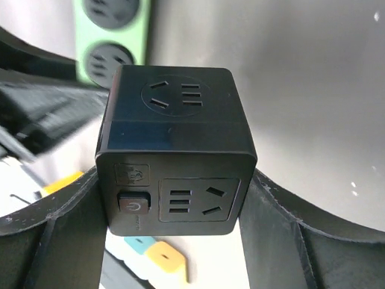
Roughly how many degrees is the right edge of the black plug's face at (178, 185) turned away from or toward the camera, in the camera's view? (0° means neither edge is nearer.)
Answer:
away from the camera by 4 deg
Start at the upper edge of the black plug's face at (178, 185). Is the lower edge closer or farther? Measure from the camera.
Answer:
farther
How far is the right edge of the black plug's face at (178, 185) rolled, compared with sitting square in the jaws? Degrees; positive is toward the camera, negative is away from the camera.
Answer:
-3
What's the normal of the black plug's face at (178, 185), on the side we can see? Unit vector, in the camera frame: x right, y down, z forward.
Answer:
x=0.08, y=0.68, z=-0.73
